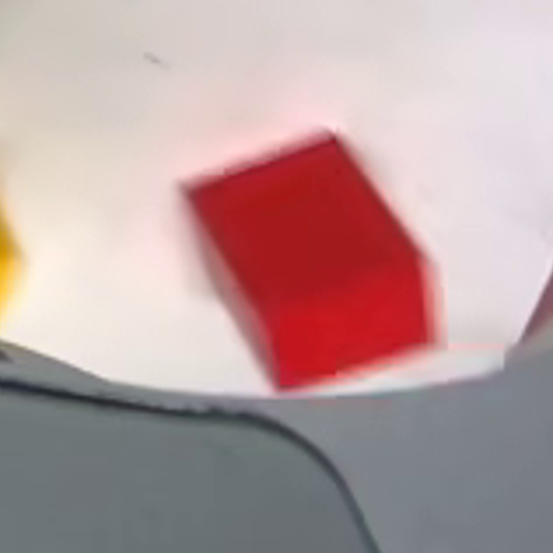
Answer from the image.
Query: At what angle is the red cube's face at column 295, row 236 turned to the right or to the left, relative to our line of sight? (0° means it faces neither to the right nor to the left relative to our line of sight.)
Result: To the left by 4 degrees
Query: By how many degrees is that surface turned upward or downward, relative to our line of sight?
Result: Upward by 28 degrees
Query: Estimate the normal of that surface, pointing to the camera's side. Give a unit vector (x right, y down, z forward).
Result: (-0.06, -0.45, -0.89)
